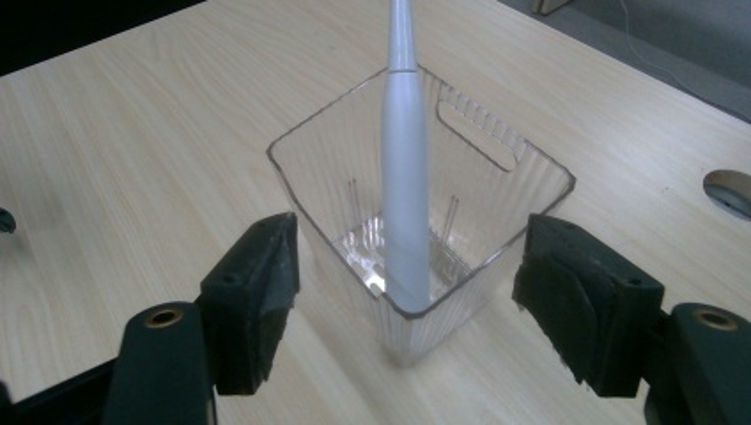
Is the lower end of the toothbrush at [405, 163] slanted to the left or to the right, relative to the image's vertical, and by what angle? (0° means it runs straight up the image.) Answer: 1° to the right.
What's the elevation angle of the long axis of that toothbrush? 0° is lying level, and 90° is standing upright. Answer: 42°.
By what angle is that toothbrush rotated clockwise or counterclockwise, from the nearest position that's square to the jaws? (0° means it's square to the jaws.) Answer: 2° counterclockwise.
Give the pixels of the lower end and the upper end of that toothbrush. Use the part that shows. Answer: [408, 312] and [401, 0]
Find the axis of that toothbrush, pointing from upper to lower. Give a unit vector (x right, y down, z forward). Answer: [0.03, 0.99, 0.13]
